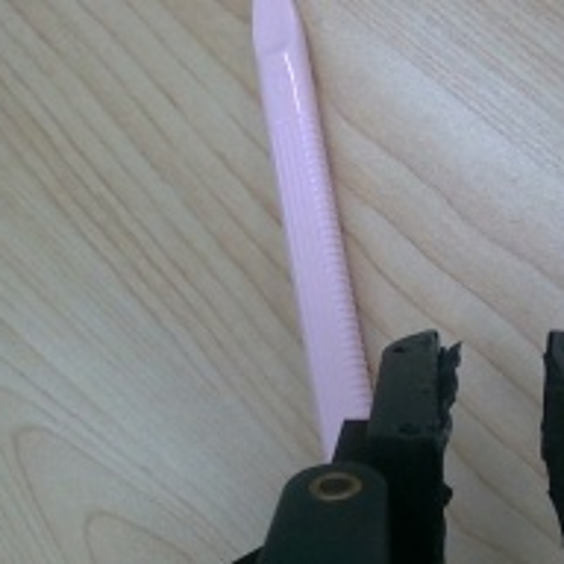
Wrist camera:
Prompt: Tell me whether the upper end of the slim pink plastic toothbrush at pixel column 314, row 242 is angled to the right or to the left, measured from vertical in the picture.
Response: Left

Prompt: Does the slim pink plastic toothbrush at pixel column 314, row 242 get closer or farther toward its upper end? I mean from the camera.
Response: Farther

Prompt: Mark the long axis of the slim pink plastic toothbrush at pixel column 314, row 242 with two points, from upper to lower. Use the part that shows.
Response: column 270, row 0 and column 352, row 454

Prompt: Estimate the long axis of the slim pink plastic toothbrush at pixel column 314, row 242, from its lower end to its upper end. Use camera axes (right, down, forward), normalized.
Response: [-0.15, -0.95, 0.26]

